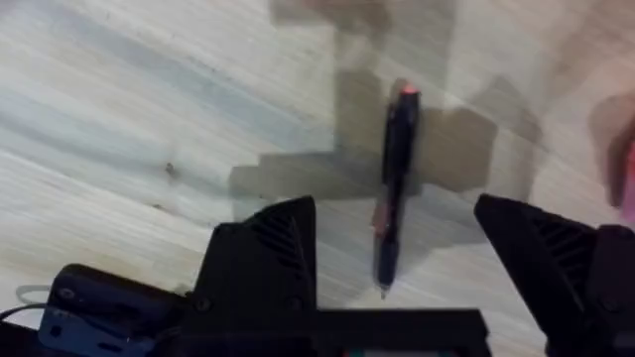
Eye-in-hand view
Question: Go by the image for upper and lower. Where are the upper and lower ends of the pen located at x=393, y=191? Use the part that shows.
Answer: x=406, y=84 and x=380, y=297

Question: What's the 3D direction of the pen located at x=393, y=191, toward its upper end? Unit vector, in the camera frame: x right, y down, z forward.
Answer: [0.00, -0.89, -0.46]

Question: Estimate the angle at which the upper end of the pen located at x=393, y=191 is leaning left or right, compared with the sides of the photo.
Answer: right by 7 degrees

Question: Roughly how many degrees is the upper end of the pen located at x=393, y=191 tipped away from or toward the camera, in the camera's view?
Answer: toward by 31 degrees

